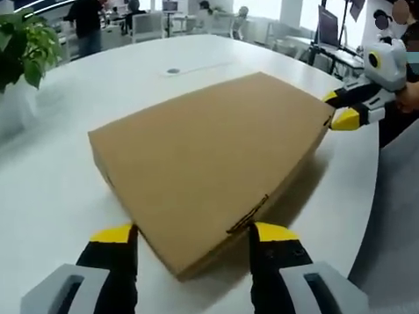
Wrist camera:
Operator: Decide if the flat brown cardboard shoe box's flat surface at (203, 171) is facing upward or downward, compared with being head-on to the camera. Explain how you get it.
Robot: Normal (right, down, forward): (0.08, -0.69, -0.72)
Result: up
